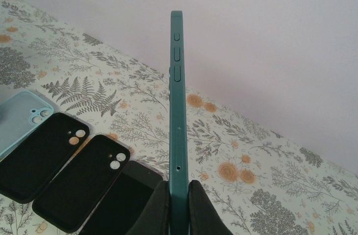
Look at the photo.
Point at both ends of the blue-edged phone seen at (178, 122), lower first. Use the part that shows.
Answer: (180, 234) and (176, 10)
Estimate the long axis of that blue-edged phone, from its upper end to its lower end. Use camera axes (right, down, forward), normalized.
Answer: [0.02, 0.87, -0.48]
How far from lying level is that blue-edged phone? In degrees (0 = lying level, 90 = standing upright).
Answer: 7°.
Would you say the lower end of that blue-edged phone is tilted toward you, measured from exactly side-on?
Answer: Yep.
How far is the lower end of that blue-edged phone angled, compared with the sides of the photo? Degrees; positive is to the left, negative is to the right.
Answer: -1
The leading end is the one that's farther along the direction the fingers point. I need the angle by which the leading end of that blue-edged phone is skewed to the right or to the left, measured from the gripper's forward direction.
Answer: To the left by 2°.
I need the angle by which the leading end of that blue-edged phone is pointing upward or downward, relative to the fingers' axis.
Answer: Upward by 36°.
